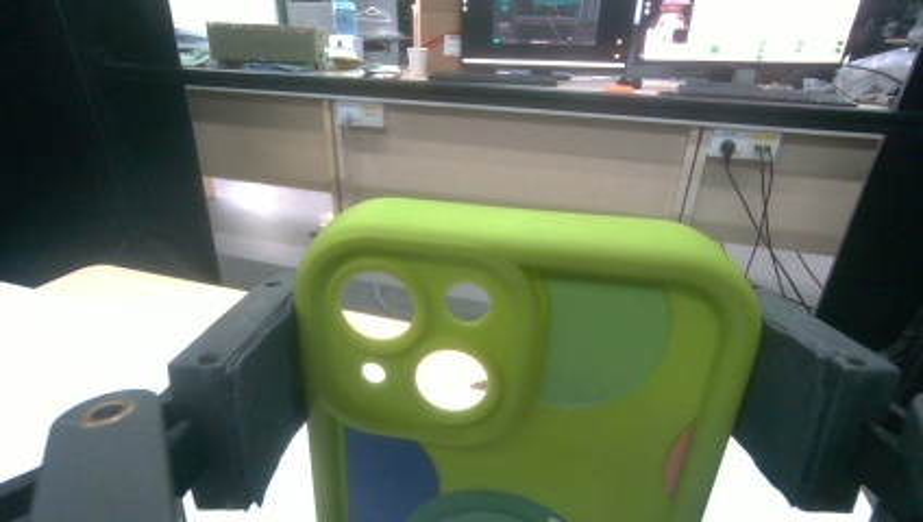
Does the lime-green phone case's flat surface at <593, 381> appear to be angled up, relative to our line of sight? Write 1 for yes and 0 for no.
0
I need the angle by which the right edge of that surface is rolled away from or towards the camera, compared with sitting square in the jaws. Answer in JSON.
{"direction": "towards", "degrees": 6}
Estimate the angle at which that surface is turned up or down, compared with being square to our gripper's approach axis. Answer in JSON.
{"direction": "none", "degrees": 0}
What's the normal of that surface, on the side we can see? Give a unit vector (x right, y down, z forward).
x=-0.10, y=0.30, z=-0.95
